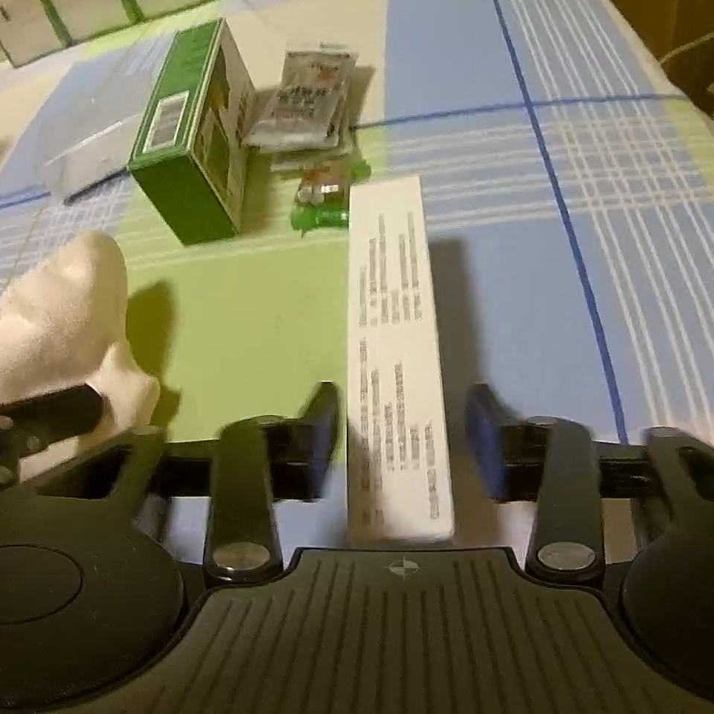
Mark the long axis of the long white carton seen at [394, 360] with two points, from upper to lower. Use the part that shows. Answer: [383, 177] and [405, 542]
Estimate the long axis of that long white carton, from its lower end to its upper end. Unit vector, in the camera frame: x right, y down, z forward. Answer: [-0.01, -0.85, 0.52]
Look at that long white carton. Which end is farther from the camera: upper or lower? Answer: upper
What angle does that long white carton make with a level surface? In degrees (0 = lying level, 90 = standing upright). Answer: 4°
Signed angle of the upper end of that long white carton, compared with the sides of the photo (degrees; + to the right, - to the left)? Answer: -3
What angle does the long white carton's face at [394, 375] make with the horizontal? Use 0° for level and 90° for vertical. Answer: 4°
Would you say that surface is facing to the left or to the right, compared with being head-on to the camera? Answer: left
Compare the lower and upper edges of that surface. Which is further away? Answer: upper
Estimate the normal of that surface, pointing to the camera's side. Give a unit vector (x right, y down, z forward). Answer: [-0.22, -0.51, -0.83]
